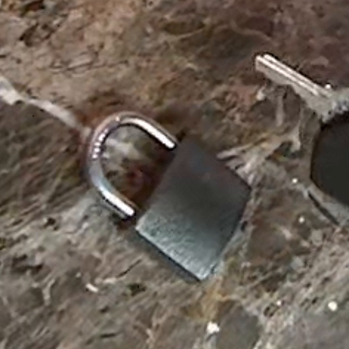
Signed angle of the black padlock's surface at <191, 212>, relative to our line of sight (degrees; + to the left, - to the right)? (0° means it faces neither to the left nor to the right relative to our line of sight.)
-32

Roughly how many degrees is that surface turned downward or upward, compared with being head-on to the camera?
Up by 5 degrees.

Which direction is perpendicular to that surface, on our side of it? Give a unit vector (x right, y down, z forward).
(0.51, -0.10, -0.85)

